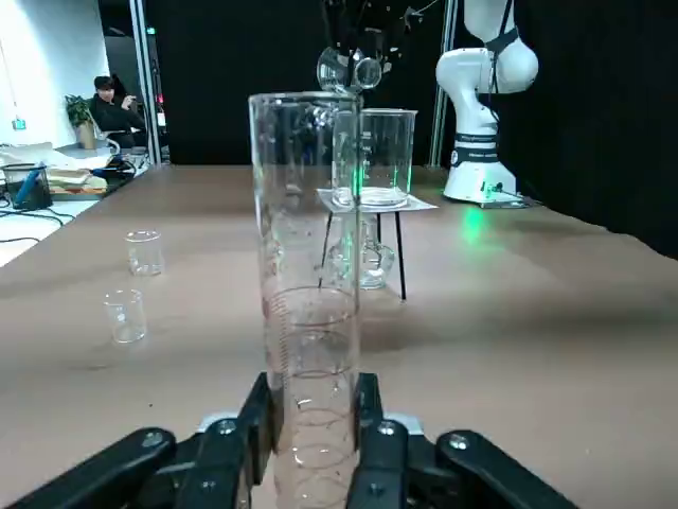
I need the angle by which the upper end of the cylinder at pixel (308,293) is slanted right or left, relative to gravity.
3 degrees left
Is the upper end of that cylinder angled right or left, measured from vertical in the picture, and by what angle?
4 degrees left
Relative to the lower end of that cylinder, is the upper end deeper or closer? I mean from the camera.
Closer
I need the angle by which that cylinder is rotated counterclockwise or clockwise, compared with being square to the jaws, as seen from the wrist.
2 degrees counterclockwise
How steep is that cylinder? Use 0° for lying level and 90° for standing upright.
83 degrees
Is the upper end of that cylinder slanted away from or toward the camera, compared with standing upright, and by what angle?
6 degrees away from the camera
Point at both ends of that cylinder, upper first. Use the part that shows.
(295,92) and (322,508)
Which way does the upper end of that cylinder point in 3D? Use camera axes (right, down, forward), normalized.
x=-0.04, y=-0.97, z=-0.25
